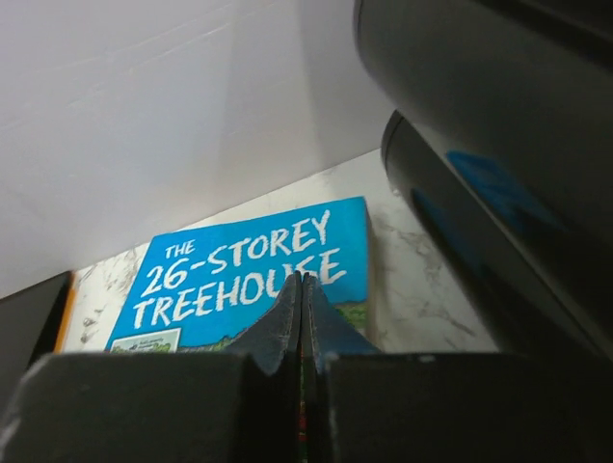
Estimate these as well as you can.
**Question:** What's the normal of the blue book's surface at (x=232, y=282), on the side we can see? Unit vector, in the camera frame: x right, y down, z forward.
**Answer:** [-0.35, -0.58, -0.73]

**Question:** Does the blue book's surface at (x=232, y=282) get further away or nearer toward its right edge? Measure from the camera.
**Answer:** Nearer

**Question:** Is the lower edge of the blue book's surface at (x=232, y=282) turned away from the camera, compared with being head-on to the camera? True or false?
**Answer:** False

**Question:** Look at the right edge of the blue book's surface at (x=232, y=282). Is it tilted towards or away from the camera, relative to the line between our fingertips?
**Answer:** Towards

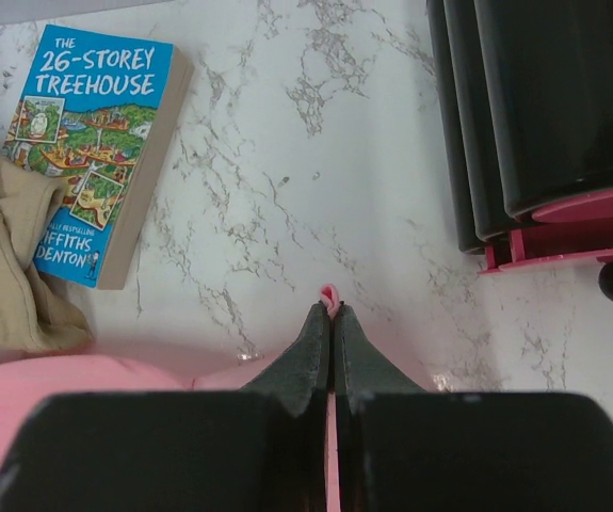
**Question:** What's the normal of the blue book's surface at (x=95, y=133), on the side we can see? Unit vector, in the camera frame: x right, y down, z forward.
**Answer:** [-0.25, -0.13, -0.96]

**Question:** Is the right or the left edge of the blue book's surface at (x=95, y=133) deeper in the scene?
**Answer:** Left

